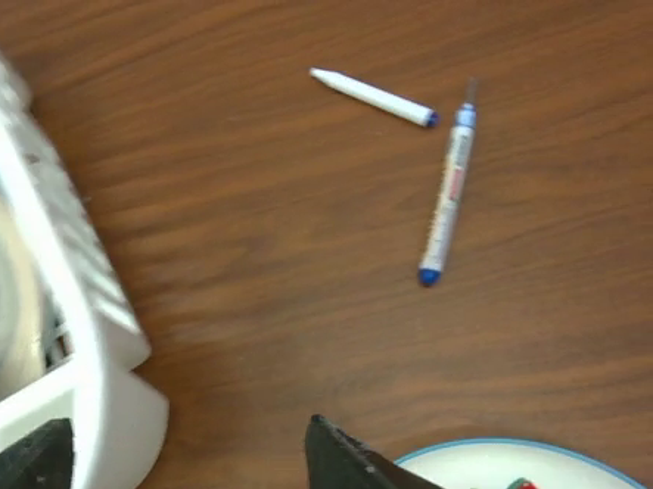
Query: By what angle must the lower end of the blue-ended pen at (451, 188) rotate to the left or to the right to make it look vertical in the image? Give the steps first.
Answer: Ends: lower (429, 286); upper (474, 80)
Result: turn it 12° right
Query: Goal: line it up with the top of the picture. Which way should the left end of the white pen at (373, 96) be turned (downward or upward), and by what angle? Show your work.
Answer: Ends: left (310, 70); right (437, 122)
Result: turn it 22° down
